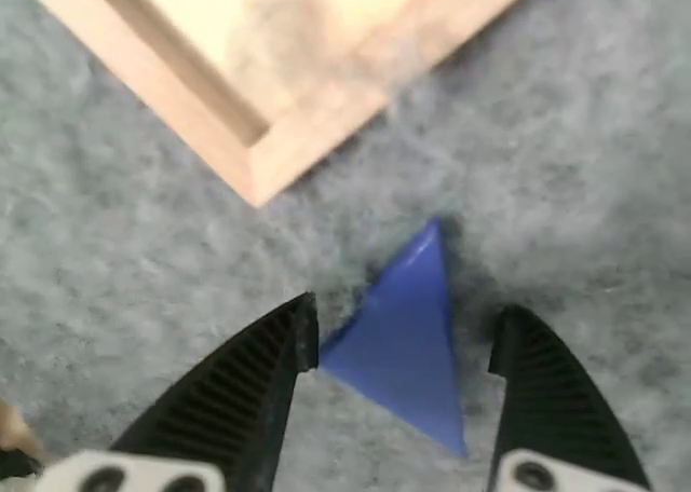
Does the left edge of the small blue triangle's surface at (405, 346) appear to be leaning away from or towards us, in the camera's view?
away
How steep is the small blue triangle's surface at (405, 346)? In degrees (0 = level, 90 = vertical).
5 degrees
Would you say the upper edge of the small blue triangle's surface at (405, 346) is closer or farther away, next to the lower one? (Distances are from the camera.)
closer
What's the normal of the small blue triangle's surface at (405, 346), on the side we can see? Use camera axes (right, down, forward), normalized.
(-0.23, 0.50, -0.84)
